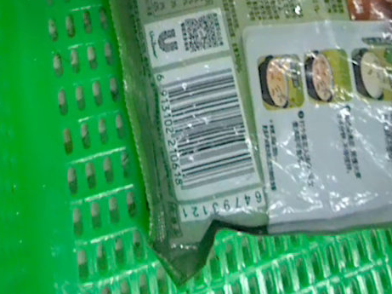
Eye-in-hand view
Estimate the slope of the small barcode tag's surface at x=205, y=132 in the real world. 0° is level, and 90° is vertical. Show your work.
Normal (right, down, forward): x=0.10, y=0.20, z=-0.98
Up: x=0.36, y=0.15, z=-0.92
Result: 15°
